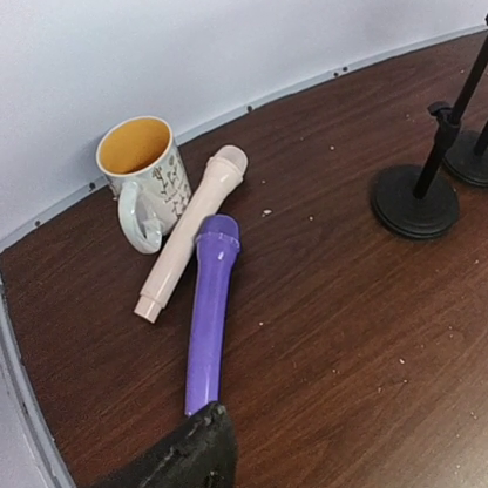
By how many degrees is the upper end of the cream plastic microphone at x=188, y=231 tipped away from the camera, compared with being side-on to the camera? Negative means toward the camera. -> 20
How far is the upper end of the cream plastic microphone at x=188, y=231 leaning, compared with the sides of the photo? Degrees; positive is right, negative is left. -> 29
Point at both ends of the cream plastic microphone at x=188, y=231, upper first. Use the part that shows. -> x=238, y=148 and x=144, y=318
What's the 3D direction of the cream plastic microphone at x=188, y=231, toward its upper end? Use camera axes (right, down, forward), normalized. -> [0.42, -0.83, 0.36]
